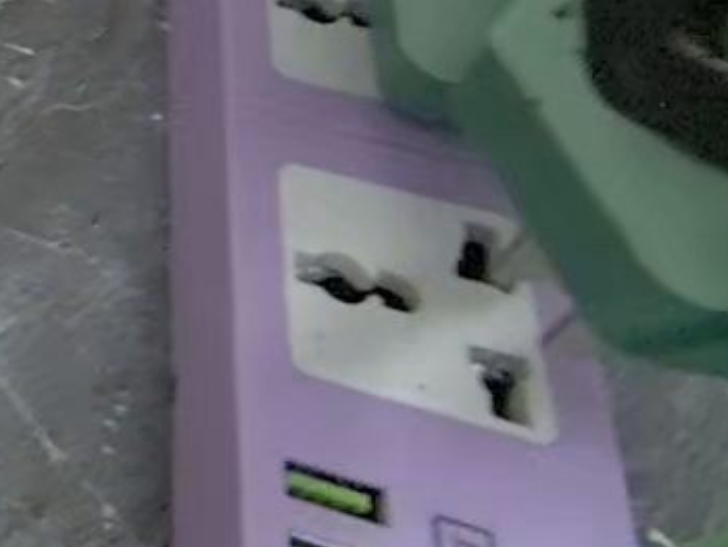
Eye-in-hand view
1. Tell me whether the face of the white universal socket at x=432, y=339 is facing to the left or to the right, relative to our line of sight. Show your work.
Normal (right, down, forward): [0.37, -0.46, -0.81]
Result: Right
